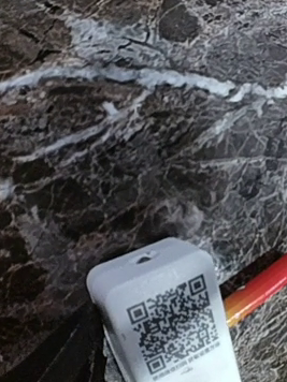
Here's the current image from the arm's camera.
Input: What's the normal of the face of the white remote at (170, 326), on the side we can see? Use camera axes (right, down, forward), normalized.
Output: (0.41, 0.10, -0.91)
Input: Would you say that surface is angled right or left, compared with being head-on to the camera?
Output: right
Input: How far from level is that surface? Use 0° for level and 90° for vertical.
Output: 2°
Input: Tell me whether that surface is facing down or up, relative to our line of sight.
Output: down
